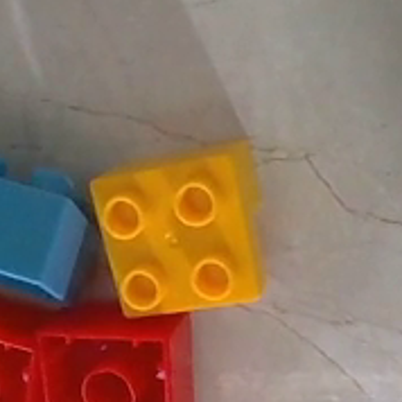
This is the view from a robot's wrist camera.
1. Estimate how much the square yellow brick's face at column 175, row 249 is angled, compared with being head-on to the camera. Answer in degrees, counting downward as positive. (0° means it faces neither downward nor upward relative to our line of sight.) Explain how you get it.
Normal (right, down, forward): (-0.22, 0.24, -0.95)
Result: 17
